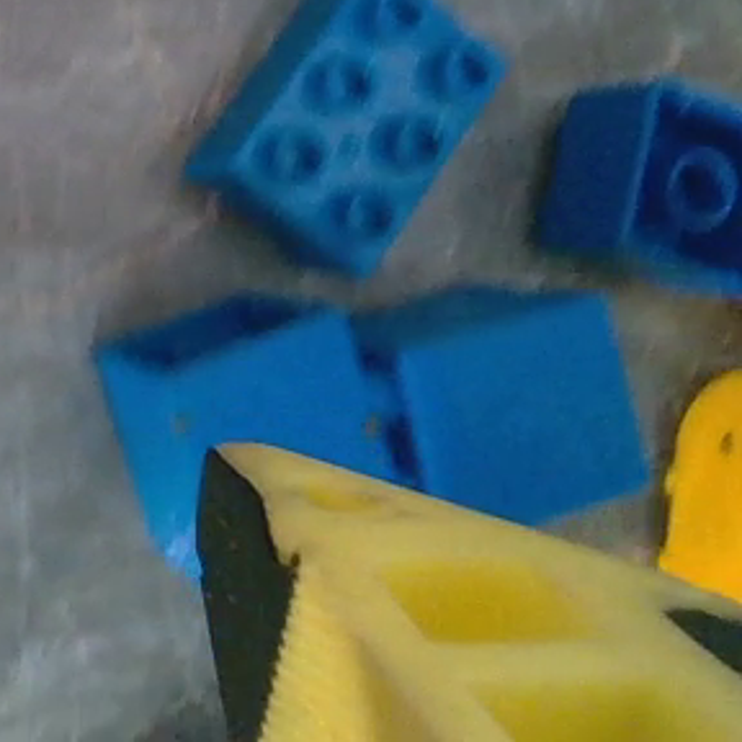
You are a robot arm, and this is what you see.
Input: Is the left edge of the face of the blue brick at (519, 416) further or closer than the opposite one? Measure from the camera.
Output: Closer
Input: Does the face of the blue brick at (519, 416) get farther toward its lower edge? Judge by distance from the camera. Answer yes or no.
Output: Yes
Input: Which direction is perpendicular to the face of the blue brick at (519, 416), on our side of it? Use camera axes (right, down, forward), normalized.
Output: x=0.55, y=0.13, z=-0.83
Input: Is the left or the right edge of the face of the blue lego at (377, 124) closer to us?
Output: The left edge
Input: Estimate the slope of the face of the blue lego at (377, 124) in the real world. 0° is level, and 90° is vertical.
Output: 1 deg
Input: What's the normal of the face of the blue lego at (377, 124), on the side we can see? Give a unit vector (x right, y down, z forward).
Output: x=0.54, y=0.12, z=-0.83
